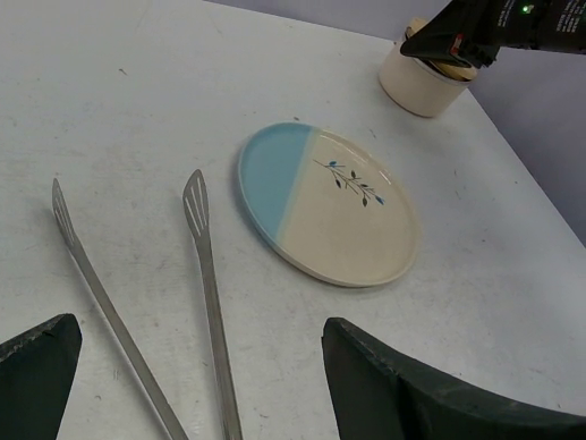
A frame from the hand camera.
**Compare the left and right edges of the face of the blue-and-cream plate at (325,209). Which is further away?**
Right.

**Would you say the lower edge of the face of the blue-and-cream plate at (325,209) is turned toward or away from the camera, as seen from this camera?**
Toward.

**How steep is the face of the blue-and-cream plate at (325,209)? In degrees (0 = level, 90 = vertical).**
0°.

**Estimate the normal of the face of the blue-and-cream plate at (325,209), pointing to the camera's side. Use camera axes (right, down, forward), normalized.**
[0.45, -0.58, -0.68]

